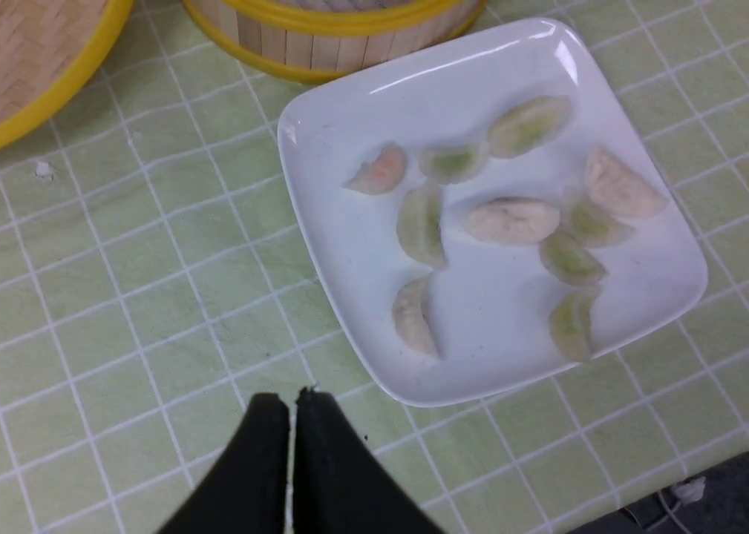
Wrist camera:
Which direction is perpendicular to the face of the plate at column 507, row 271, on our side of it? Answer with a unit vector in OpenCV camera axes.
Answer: x=0.14, y=-0.26, z=-0.96
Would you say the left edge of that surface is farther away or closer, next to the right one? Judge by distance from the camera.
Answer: closer
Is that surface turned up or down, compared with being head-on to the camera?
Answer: up
